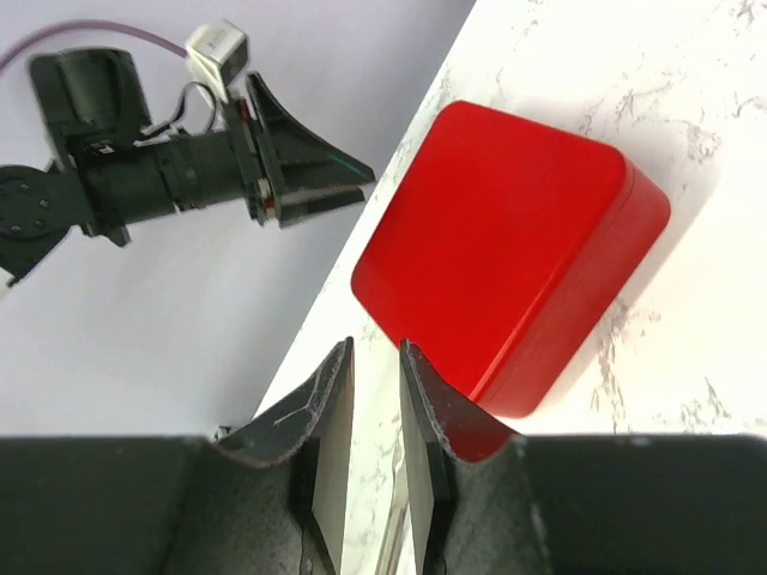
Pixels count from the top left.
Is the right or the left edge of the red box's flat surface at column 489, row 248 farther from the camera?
the left edge
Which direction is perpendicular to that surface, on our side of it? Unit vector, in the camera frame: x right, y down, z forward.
x=-0.75, y=-0.26, z=-0.61
